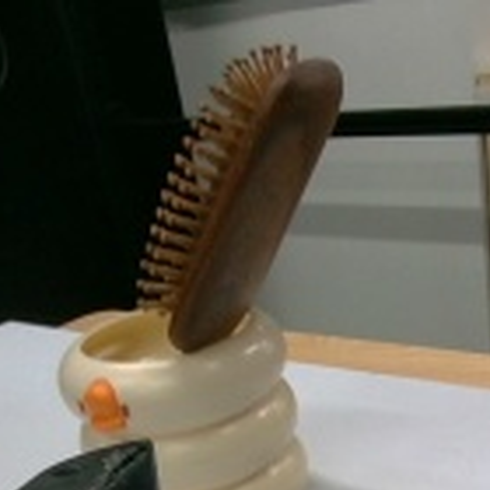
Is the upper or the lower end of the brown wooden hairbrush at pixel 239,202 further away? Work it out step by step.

Ends: upper 304,47; lower 178,348
Axis, lower to upper (right, down, forward): (0.38, -0.86, -0.34)
Result: The lower end

